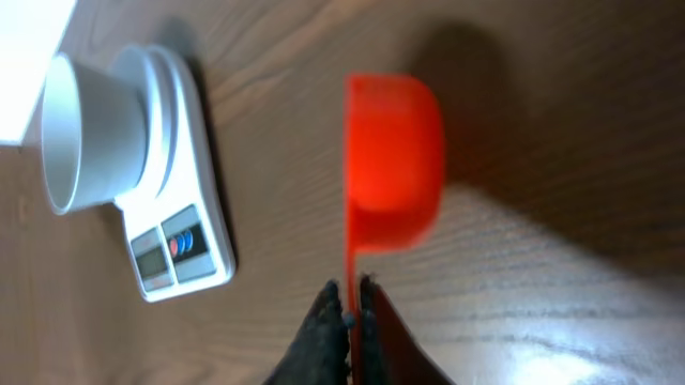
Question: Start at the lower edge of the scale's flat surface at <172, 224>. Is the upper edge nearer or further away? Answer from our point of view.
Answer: Nearer.

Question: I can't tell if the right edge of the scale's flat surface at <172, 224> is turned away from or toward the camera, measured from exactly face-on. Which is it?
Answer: Toward the camera.

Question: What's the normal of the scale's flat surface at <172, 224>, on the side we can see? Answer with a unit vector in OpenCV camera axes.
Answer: [-0.60, 0.12, -0.79]

